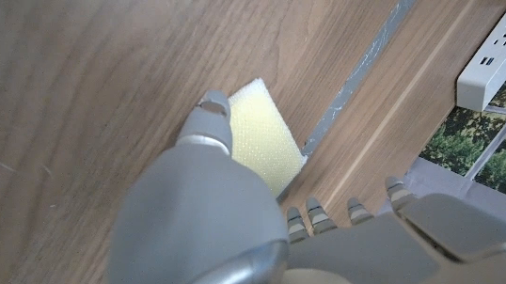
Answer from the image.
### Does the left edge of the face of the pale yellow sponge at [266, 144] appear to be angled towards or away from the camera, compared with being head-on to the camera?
Towards.

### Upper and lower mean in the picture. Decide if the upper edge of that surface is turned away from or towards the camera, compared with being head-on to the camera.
Towards.

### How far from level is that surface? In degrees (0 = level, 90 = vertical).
2 degrees.

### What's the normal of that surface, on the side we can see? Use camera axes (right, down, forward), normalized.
(0.39, 0.35, -0.85)

